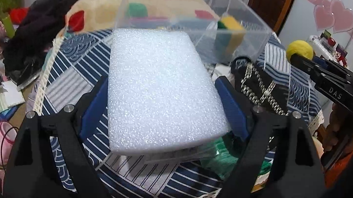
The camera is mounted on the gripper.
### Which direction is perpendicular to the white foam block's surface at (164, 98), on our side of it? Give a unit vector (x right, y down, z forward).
(0.18, -0.50, -0.85)

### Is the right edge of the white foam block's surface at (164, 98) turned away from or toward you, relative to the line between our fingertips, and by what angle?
6 degrees away

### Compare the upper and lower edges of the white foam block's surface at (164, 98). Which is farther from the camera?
upper

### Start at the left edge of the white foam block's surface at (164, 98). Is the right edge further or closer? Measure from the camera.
further

